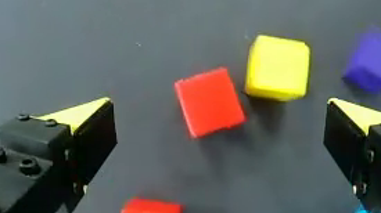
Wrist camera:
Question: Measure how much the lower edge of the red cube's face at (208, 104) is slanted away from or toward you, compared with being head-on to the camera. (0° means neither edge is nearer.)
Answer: toward by 6°

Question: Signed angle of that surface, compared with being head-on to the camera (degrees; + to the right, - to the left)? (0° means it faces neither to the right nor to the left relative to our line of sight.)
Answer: -1

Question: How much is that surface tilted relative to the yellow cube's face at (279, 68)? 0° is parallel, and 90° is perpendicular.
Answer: 2°

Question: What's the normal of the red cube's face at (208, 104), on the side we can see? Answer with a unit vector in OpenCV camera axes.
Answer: [-0.07, -0.10, -0.99]

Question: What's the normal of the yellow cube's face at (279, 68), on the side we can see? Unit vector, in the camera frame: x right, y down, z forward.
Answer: [-0.03, -0.09, -1.00]

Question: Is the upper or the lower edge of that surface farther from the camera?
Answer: upper

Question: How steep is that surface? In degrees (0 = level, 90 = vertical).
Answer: 1°

